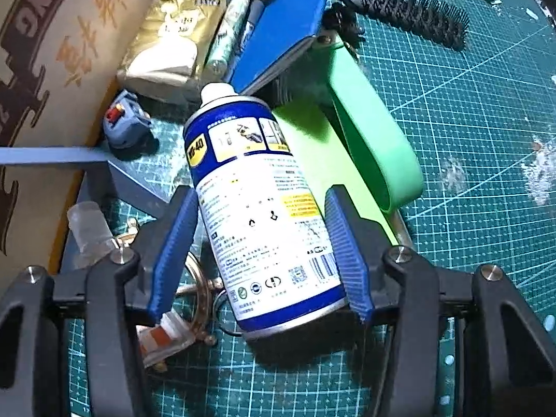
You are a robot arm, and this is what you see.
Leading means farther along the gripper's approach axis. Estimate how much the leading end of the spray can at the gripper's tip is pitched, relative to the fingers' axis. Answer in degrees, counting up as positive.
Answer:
41
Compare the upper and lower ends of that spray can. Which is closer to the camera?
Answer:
the lower end
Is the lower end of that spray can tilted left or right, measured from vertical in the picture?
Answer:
right
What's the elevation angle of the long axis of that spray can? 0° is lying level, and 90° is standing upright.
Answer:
2°
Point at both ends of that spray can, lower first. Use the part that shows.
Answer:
(295, 327) and (218, 81)
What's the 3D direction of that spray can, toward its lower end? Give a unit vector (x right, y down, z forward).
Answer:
[0.31, 0.91, -0.26]
